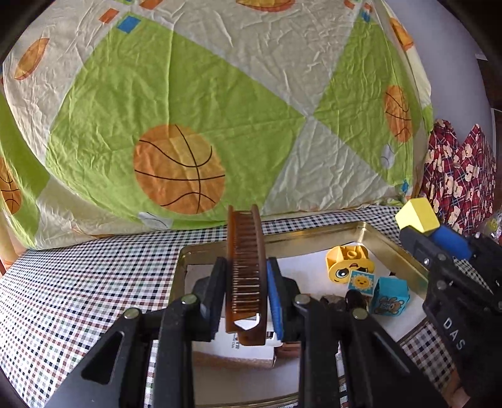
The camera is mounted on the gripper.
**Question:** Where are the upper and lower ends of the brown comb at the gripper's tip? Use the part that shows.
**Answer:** (244, 205) and (247, 345)

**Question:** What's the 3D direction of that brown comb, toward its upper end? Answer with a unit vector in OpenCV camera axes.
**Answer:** (-0.03, -0.77, 0.64)

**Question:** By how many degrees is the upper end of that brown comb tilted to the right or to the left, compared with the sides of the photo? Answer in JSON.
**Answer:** {"direction": "left", "degrees": 1}

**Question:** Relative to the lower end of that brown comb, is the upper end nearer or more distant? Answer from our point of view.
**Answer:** more distant

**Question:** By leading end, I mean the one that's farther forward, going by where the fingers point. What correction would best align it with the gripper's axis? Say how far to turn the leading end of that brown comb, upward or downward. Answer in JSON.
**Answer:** {"turn": "down", "degrees": 38}

